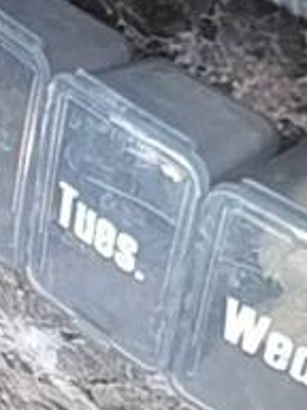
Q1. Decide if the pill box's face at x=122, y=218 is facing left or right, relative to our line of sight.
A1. left

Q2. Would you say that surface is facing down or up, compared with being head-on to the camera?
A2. down

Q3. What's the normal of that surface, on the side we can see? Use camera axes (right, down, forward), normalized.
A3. [-0.61, 0.32, -0.72]

